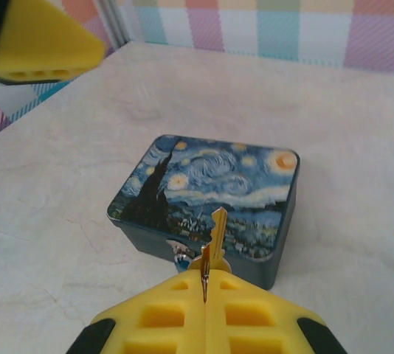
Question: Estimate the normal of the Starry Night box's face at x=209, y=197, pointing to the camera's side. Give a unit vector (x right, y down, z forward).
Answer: [-0.21, -0.64, -0.73]

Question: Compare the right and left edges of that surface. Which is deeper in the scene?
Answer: The left edge

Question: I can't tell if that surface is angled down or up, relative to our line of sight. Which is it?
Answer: Up

